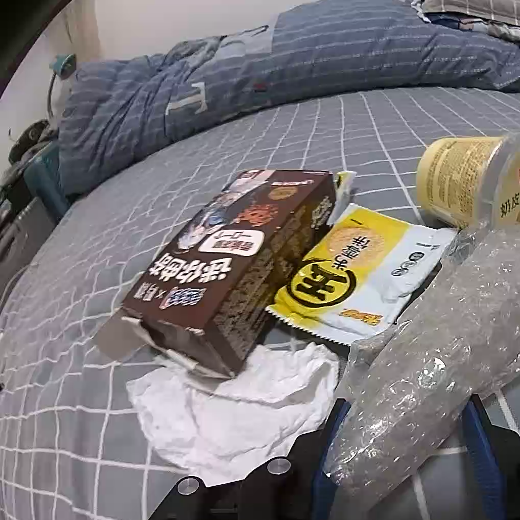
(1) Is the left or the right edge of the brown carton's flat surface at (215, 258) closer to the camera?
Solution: The right edge.
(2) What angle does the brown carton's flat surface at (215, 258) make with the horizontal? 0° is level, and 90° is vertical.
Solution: 2 deg.
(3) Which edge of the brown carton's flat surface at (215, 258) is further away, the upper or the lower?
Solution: The upper edge.
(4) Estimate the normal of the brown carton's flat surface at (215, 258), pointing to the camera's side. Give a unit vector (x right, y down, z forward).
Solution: (-0.35, -0.74, -0.58)
